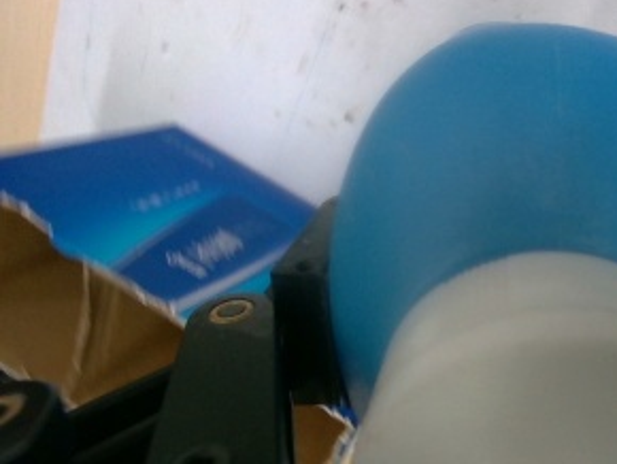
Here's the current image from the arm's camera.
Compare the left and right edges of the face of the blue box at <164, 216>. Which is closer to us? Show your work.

Normal (right, down, forward): (0.34, -0.79, -0.51)
Result: the left edge

